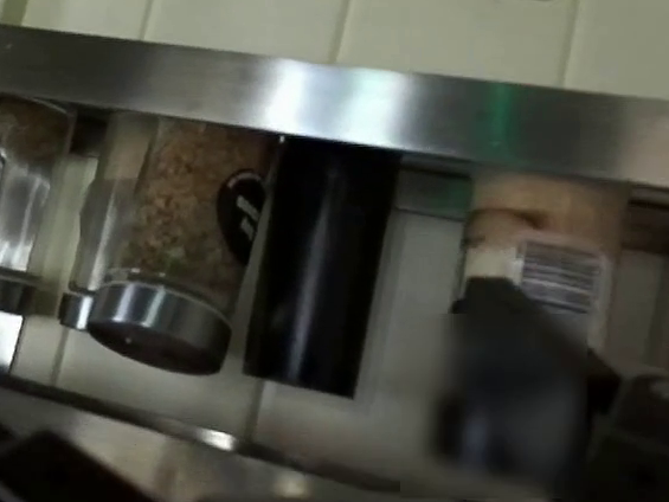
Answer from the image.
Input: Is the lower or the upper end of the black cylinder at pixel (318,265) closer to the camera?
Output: lower
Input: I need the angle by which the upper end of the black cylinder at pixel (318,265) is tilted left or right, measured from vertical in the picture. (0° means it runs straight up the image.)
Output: 9° right
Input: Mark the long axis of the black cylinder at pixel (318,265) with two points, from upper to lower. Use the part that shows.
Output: (337,143) and (299,387)
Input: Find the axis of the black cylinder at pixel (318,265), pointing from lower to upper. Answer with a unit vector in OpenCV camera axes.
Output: (0.15, -0.98, 0.16)
